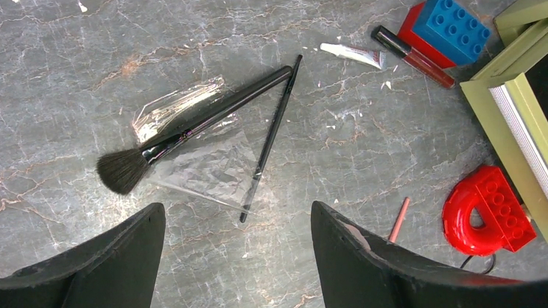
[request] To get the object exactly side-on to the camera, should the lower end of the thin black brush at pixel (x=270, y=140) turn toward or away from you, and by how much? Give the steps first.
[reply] Ends: lower (x=240, y=222); upper (x=300, y=54)
Axis, upper to lower (right, down, forward): [-0.34, 0.94, 0.00]
Result: turn it 2 degrees away from me
